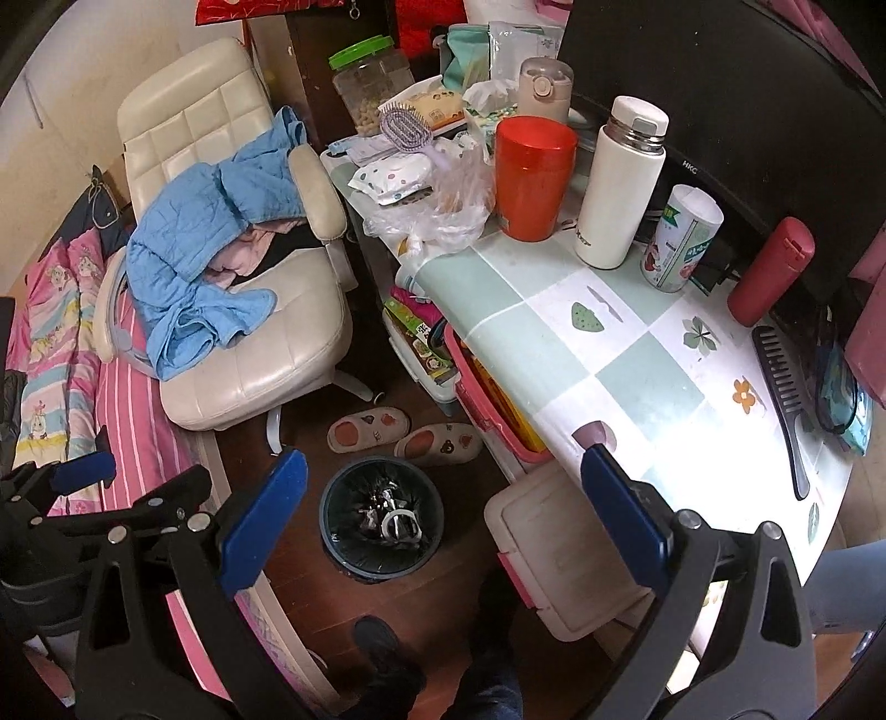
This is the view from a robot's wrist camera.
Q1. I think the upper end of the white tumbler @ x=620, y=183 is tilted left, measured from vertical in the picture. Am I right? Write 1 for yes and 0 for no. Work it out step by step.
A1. Ends: upper x=642, y=99; lower x=592, y=266
Result: 0

